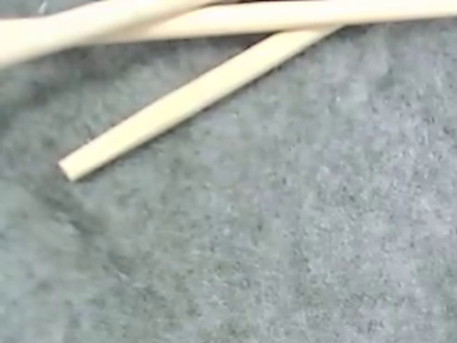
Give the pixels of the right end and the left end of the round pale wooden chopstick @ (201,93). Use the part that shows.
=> (330,19) and (64,173)
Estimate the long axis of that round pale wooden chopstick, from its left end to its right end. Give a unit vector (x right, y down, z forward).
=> (0.80, -0.55, 0.23)
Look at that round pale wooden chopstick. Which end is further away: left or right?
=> the right end
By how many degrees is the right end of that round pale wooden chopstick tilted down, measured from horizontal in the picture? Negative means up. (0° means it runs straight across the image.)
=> -30
